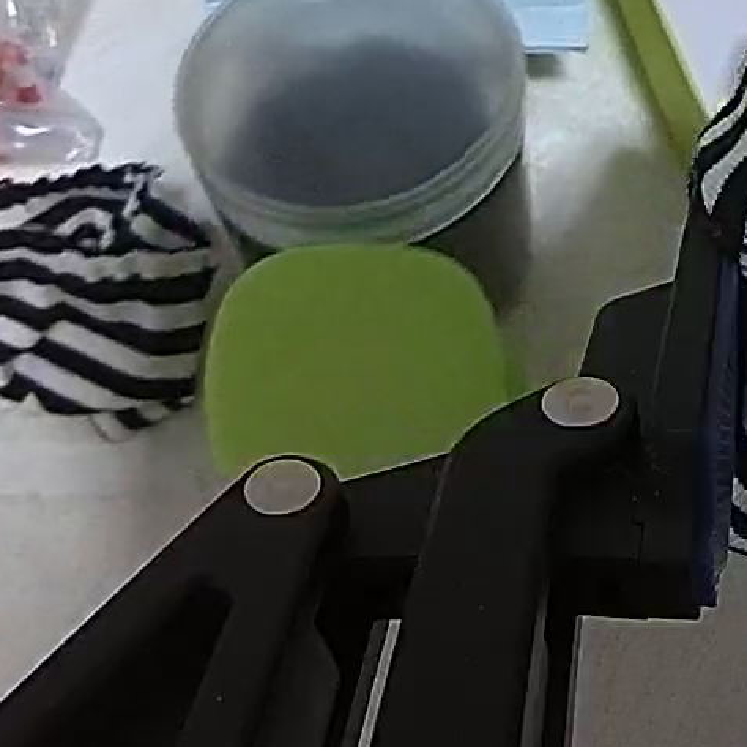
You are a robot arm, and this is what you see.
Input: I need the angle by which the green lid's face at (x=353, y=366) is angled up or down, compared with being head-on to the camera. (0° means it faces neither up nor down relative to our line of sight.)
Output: Up by 23 degrees
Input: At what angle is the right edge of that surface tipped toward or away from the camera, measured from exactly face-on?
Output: Toward the camera by 10 degrees
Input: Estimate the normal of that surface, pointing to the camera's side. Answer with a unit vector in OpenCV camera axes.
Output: x=-0.15, y=-0.38, z=-0.91
